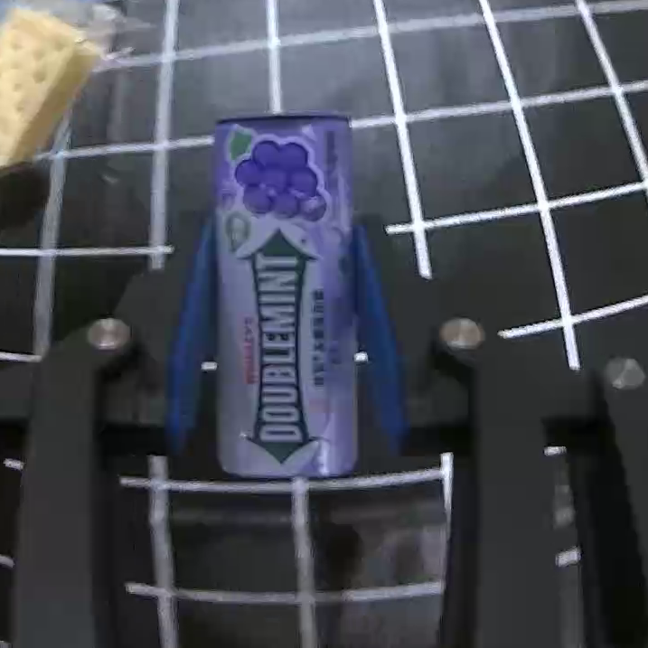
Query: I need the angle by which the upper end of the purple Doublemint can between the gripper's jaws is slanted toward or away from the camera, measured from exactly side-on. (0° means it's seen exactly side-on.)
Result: 7° toward.
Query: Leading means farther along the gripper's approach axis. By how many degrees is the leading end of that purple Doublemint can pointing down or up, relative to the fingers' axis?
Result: 60° up.
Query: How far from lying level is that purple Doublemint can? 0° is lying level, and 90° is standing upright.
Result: 17°.
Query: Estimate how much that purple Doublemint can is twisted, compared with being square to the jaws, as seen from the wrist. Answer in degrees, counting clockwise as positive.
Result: 0
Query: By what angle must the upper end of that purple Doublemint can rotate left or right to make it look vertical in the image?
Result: 0°.
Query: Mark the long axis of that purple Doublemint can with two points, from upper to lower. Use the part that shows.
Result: (284, 116) and (283, 477)
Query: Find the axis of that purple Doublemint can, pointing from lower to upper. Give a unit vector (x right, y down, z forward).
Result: x=0.00, y=-0.99, z=-0.16
